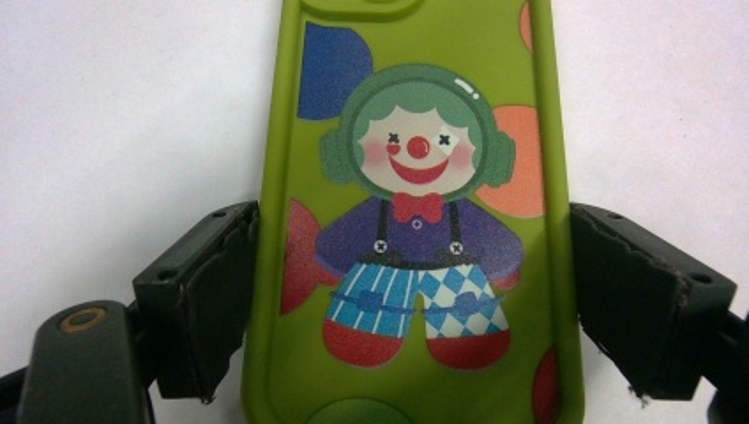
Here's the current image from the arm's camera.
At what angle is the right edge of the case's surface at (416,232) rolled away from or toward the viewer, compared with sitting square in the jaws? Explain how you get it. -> Normal (right, down, forward): (0.00, -0.24, -0.97)
Line between the fingertips: (1.00, 0.00, 0.00)
Result: 0 degrees
